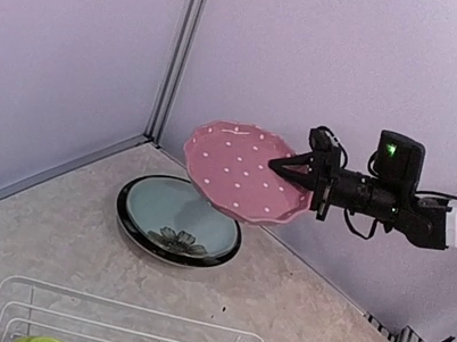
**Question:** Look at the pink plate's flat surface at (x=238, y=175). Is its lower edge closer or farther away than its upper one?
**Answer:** Closer

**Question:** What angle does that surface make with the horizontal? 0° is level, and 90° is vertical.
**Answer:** 14 degrees

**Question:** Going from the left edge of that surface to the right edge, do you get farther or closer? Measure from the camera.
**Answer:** Farther

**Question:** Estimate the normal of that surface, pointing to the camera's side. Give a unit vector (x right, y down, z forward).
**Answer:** (0.33, -0.66, -0.68)

